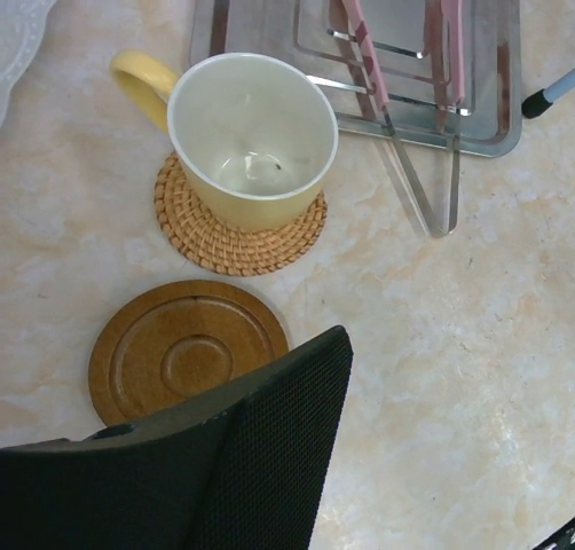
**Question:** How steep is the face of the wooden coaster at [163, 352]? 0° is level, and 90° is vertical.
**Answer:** 5°

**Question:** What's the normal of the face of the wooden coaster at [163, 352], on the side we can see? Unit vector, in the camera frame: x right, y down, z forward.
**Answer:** x=0.11, y=-0.13, z=-0.98

